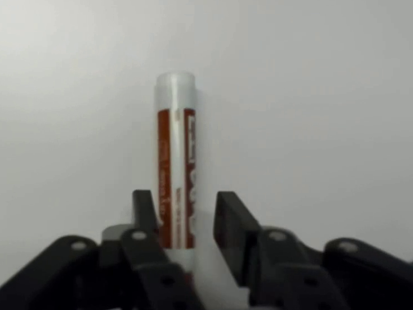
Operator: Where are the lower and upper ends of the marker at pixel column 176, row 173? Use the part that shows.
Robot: column 179, row 276 and column 175, row 71
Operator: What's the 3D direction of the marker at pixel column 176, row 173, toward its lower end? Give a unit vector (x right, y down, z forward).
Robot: [0.03, 1.00, -0.08]
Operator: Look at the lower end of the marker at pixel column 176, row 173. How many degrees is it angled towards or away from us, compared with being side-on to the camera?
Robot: towards by 2°
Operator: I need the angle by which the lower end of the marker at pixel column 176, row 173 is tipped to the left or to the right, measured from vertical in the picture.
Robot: right by 1°
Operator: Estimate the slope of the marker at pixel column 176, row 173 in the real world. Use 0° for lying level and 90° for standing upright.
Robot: 5°
